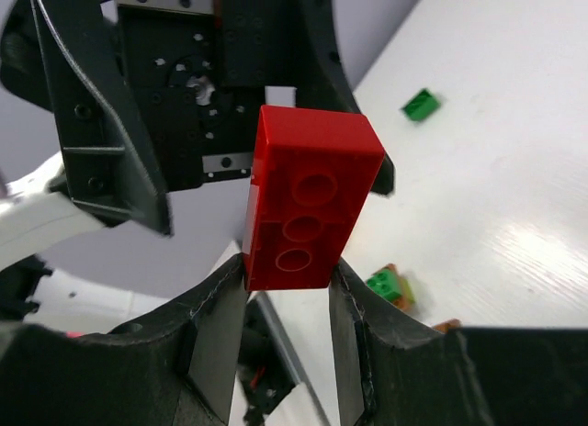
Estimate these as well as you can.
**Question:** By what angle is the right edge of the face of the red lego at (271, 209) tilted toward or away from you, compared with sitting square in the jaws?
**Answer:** Away from me by 9°

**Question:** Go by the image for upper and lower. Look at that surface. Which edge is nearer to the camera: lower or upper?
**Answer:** The upper edge

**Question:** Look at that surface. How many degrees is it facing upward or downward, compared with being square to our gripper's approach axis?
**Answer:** Upward by 5°

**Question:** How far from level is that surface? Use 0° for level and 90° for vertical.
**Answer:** 90°

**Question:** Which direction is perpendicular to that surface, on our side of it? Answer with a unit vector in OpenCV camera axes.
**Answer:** x=0.14, y=0.69, z=-0.71

